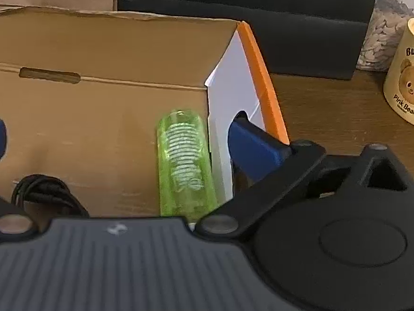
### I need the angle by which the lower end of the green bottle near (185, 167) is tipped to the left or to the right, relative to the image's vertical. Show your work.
Ends: lower (192, 223); upper (177, 110)
Result: 8° to the right

